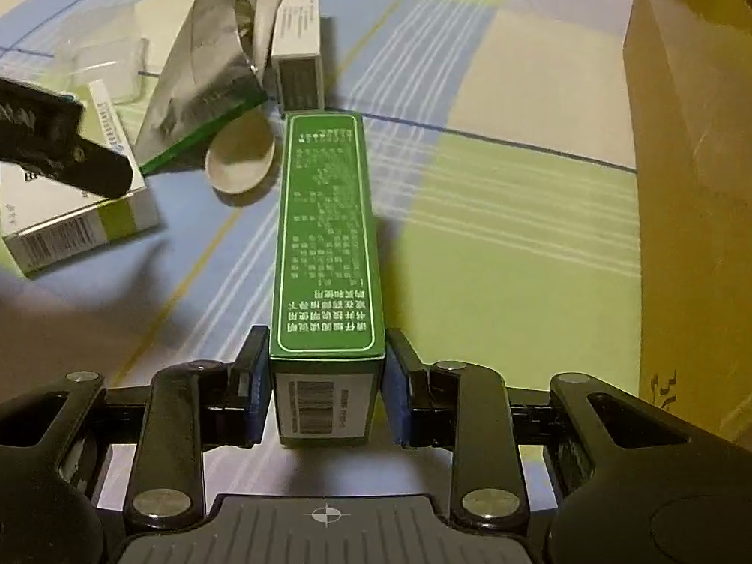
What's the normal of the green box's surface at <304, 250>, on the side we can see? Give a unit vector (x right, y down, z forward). [0.02, -0.55, -0.83]
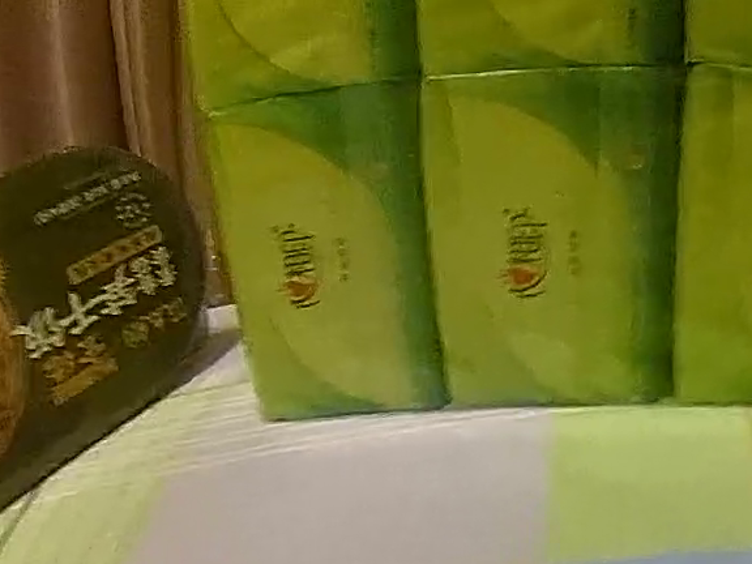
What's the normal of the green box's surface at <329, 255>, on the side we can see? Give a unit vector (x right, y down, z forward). [-0.29, 0.34, -0.90]
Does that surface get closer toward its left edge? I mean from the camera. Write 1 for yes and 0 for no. 0
